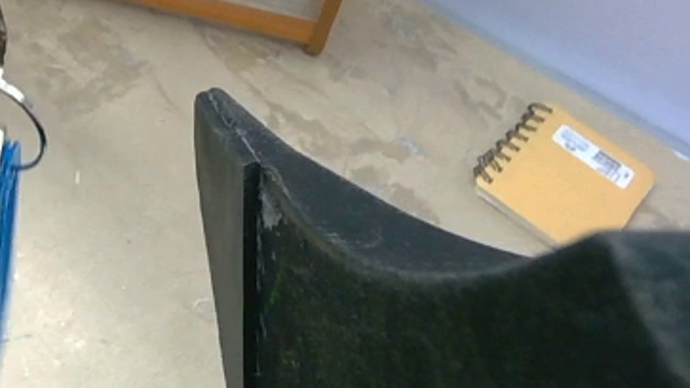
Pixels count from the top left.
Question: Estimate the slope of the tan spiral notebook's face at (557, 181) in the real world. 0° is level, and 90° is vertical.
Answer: 2°

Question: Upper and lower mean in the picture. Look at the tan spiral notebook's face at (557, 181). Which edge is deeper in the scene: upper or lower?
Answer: Upper

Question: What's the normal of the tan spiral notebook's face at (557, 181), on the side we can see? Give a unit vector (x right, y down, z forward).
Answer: x=0.31, y=-0.52, z=-0.80

